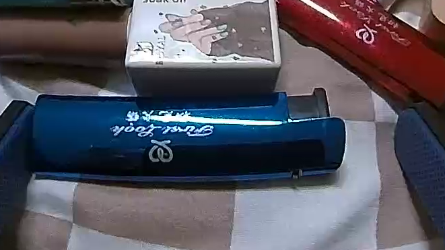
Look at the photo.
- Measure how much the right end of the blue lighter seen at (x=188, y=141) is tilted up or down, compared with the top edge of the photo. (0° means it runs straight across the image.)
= 2 deg up
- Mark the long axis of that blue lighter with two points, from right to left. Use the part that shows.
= (x=344, y=129) and (x=31, y=138)
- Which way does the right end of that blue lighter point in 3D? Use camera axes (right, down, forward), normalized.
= x=1.00, y=-0.05, z=0.00
